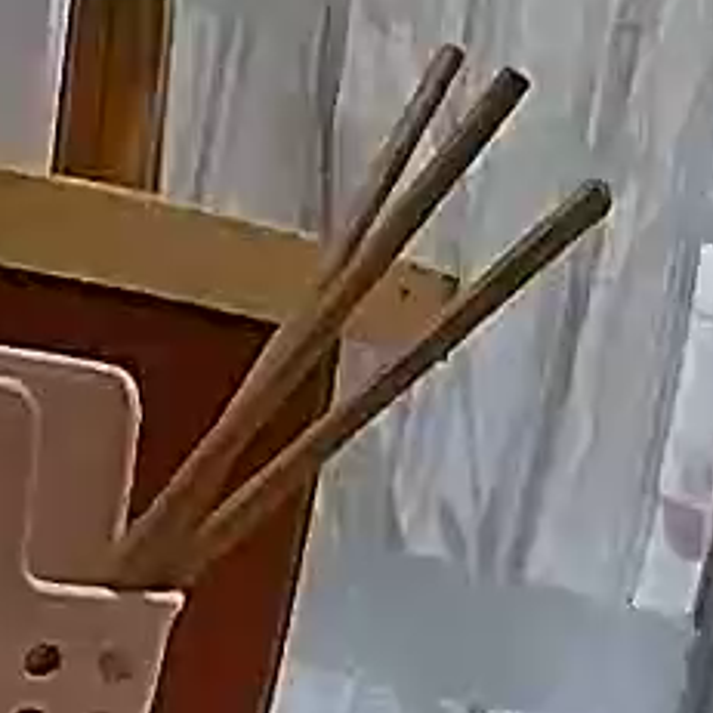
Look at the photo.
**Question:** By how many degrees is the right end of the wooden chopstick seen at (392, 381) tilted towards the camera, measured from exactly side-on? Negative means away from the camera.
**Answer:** 3

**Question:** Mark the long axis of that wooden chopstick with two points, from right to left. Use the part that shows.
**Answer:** (608, 187) and (169, 574)

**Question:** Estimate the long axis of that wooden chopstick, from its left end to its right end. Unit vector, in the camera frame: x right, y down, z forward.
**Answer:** (0.76, -0.65, -0.05)

